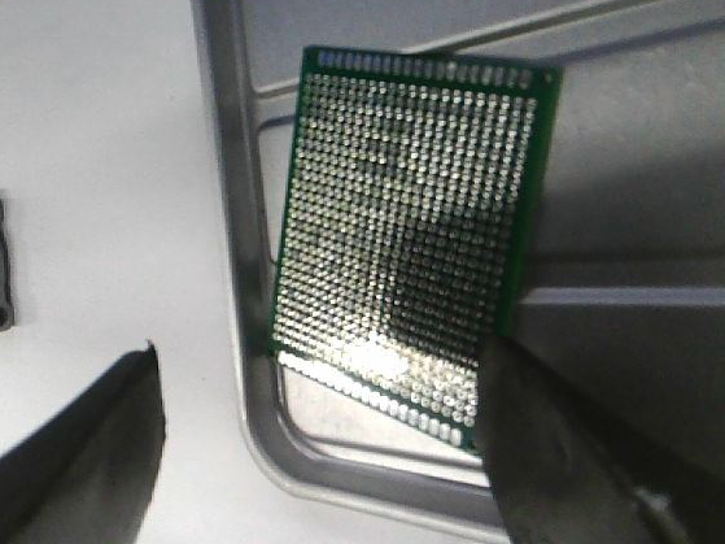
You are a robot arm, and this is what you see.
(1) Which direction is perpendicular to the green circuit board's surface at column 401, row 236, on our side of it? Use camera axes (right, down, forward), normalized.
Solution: x=-0.54, y=0.15, z=-0.83
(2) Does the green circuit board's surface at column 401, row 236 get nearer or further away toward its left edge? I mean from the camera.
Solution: Further away.
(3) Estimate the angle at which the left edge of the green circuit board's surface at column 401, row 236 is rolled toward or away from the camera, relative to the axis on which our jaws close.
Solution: 37° away.
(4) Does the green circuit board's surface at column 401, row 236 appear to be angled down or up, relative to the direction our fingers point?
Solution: Up.
